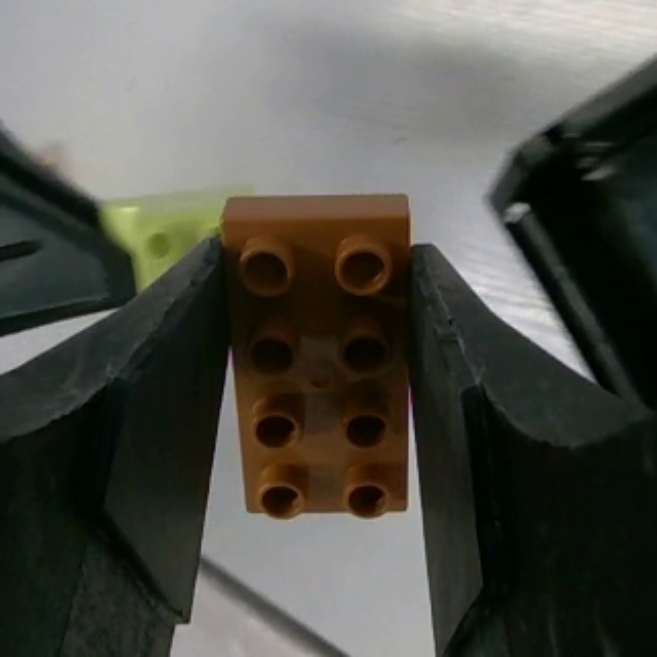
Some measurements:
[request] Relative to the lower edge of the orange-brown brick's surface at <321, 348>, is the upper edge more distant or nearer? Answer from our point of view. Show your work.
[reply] Normal (right, down, forward): (-0.02, 0.49, -0.87)
Result: nearer
